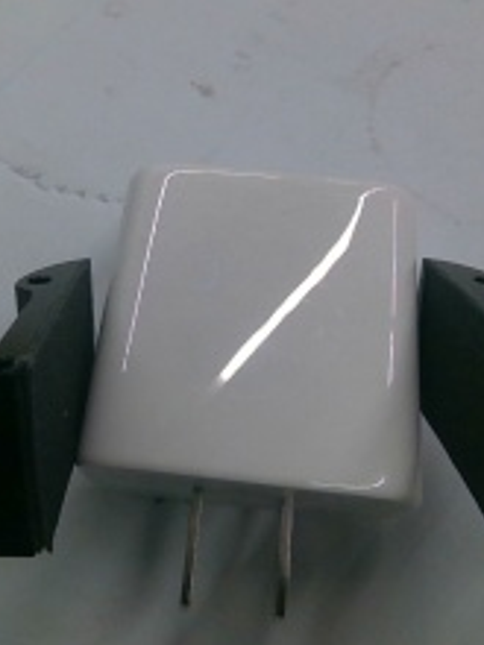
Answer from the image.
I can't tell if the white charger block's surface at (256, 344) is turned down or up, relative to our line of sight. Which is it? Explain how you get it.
Normal (right, down, forward): x=0.04, y=-0.36, z=-0.93
Result: Up.

